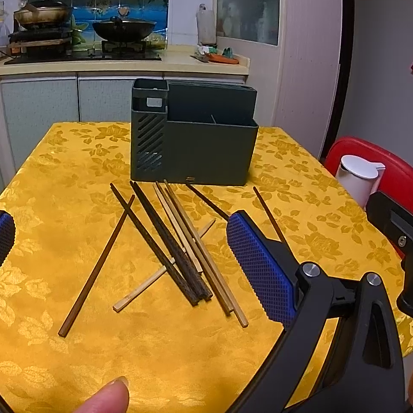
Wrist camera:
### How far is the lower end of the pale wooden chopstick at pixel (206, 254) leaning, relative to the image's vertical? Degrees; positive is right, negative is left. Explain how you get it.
Ends: lower (246, 326); upper (164, 182)
Result: 30

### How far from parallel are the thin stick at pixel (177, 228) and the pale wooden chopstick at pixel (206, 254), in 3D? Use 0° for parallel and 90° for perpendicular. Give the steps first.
Ends: upper (153, 183); lower (201, 273)
Axis, lower to upper (right, down, forward): x=-0.43, y=-0.56, z=0.70
Other ends: upper (164, 182); lower (246, 326)
Other axis, lower to upper: x=-0.44, y=-0.60, z=0.67
Result: 3°

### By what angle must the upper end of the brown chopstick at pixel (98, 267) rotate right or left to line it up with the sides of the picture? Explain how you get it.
Ends: upper (133, 196); lower (60, 336)
Result: turn it left by 27°

